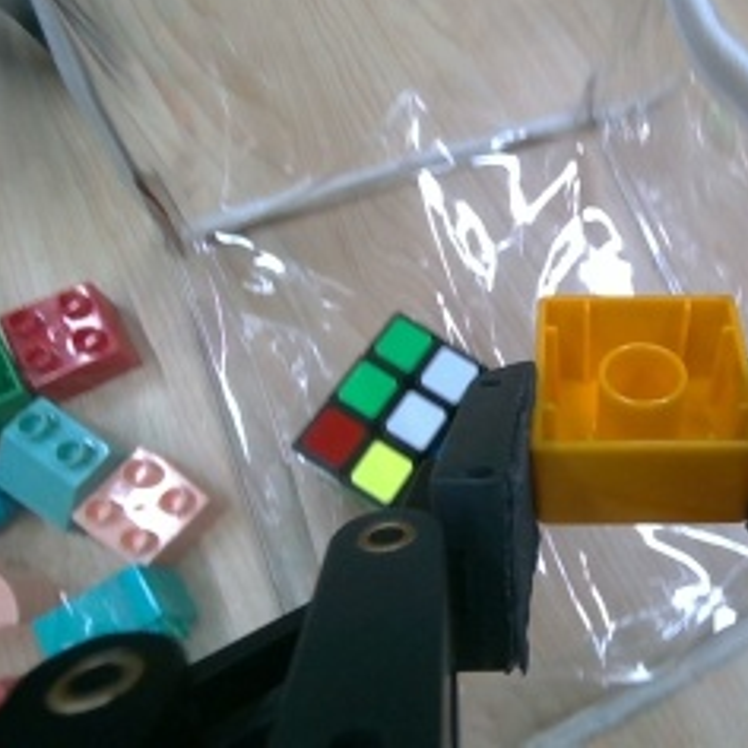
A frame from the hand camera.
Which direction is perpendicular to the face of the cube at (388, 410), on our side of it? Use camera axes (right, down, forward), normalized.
[-0.14, -0.33, -0.93]

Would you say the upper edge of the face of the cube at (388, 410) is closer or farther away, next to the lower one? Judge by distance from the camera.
Farther away.

